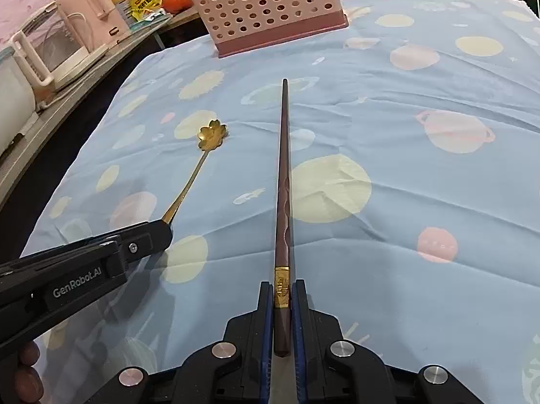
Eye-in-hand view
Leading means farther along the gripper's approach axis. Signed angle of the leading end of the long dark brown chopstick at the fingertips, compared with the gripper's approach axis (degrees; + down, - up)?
-35

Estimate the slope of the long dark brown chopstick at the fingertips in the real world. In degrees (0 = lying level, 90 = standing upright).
3 degrees.

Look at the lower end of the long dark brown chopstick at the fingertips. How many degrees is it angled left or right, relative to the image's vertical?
1 degree left.

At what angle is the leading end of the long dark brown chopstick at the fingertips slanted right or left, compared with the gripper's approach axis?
1 degree right.

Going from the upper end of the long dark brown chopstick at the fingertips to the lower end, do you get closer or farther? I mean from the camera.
Closer.

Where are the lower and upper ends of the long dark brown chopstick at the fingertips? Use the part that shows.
<281, 356> and <285, 79>

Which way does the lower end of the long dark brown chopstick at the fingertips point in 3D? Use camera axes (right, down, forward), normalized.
x=-0.04, y=0.73, z=-0.69

